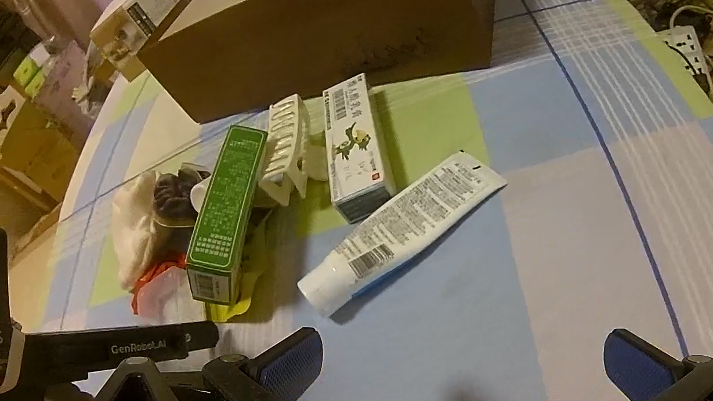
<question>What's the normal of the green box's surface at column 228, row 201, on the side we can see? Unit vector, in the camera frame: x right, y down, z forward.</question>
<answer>(0.22, -0.57, -0.79)</answer>
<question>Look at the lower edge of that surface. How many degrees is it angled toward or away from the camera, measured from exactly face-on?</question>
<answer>35° toward.</answer>
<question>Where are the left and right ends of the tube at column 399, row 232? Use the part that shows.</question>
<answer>column 312, row 305 and column 489, row 160</answer>
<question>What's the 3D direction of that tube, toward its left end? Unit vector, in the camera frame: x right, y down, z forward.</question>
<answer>(-0.78, 0.59, -0.21)</answer>
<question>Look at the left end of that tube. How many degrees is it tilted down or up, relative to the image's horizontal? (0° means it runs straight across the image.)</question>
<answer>39° down.</answer>
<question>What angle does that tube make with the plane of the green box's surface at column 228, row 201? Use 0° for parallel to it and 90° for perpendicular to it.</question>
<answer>20°.</answer>
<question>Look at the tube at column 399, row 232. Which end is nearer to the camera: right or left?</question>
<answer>Left.</answer>
